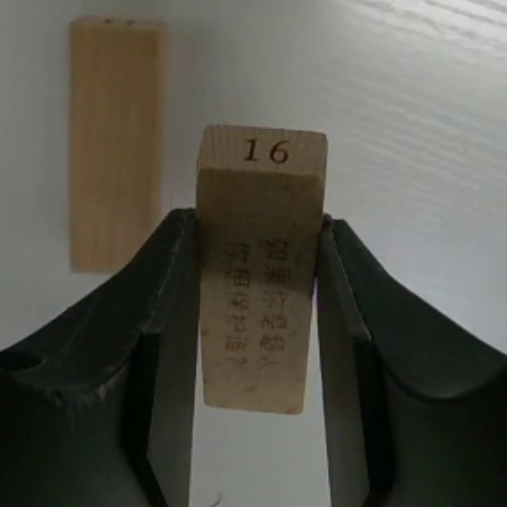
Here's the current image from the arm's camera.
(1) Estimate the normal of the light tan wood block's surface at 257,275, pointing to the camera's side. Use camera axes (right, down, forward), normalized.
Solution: x=-0.09, y=0.58, z=-0.81
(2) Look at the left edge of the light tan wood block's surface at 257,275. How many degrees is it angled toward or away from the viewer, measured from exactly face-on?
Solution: away from the viewer by 6°
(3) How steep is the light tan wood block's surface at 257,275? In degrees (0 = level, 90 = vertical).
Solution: 9°
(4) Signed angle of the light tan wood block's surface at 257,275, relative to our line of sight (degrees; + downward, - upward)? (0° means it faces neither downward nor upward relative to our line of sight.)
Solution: 37
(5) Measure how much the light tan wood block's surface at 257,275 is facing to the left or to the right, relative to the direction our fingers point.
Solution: to the left by 5°
